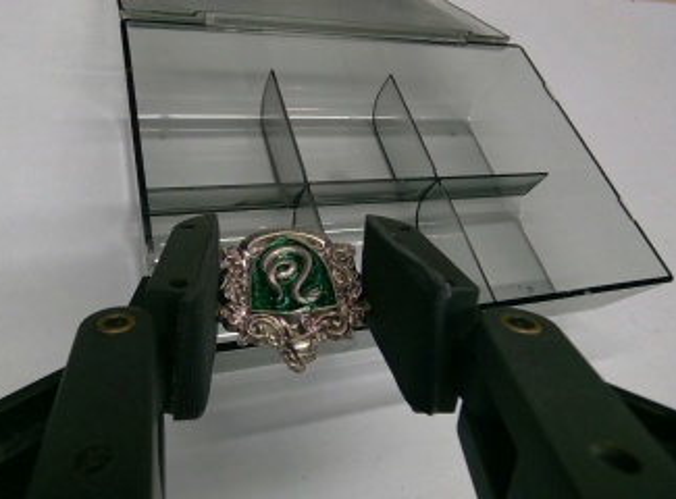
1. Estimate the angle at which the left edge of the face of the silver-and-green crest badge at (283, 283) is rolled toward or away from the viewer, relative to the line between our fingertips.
5° toward the viewer
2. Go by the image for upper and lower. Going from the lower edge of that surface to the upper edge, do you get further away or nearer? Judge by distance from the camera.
Further away
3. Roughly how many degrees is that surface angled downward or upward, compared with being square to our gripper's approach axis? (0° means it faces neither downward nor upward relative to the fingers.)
42° upward
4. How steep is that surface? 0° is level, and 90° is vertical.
10°
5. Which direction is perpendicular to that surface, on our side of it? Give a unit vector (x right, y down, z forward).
[0.24, -0.40, -0.89]
